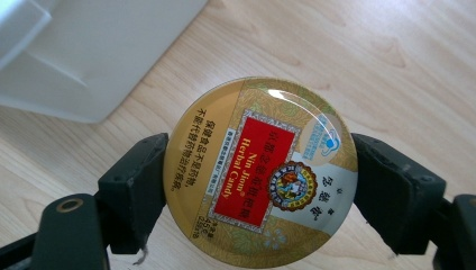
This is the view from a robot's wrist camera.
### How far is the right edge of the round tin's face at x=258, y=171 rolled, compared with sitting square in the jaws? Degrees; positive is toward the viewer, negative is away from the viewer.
-1

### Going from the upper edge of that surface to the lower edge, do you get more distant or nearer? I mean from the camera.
more distant

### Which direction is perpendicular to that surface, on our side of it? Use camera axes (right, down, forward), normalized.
(0.03, 0.08, -1.00)

